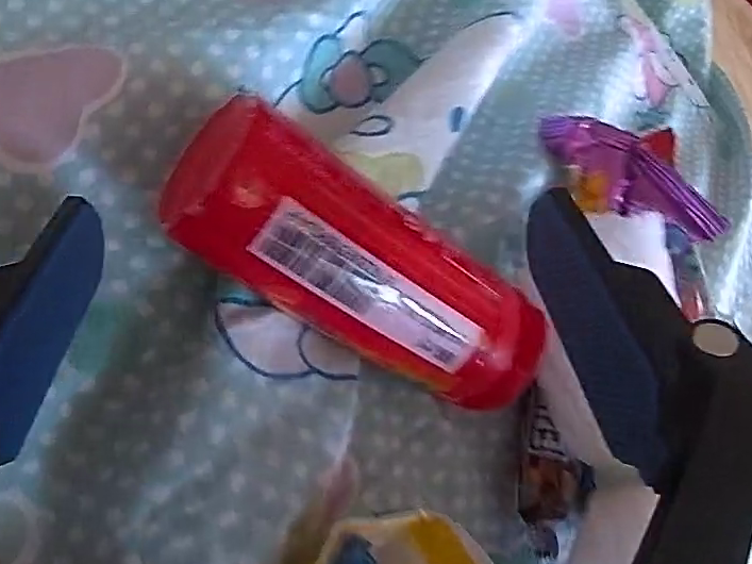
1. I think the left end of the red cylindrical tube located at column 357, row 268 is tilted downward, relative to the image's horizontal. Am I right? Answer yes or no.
No.
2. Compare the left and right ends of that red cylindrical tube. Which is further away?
The right end.
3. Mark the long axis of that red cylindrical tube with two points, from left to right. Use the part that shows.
column 186, row 149 and column 533, row 377
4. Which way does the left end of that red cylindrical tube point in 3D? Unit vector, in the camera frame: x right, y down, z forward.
(-0.72, -0.48, -0.50)
